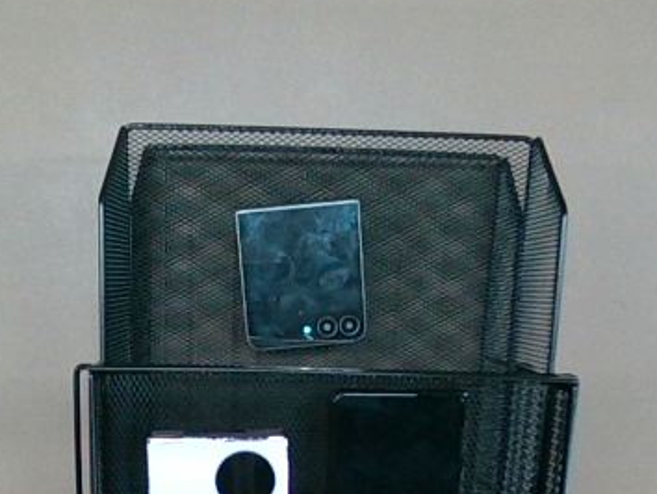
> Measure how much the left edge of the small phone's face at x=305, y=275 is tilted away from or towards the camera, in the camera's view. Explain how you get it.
Normal (right, down, forward): (0.11, -0.06, -0.99)
Result: towards the camera by 5 deg
